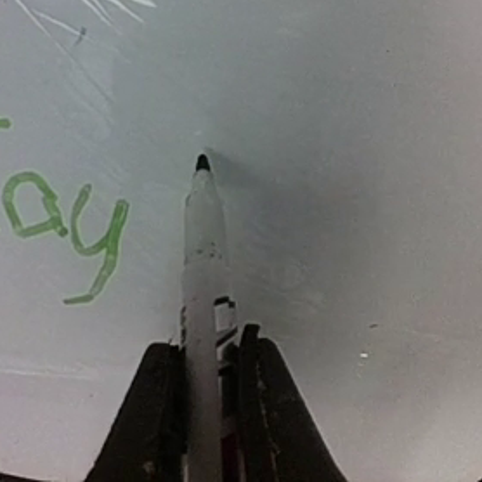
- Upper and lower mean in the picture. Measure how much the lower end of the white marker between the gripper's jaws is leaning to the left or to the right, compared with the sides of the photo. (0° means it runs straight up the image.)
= 1° to the left
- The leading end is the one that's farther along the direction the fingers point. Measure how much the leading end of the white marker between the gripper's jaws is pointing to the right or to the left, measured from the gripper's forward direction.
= 1° to the right
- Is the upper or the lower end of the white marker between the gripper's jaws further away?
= the upper end
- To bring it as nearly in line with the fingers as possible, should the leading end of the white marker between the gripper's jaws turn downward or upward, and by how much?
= turn it 8° upward
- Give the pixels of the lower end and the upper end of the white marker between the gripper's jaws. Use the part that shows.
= 203,481 and 209,156
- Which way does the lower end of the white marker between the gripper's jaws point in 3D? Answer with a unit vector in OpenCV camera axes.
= (0.04, 0.57, -0.82)
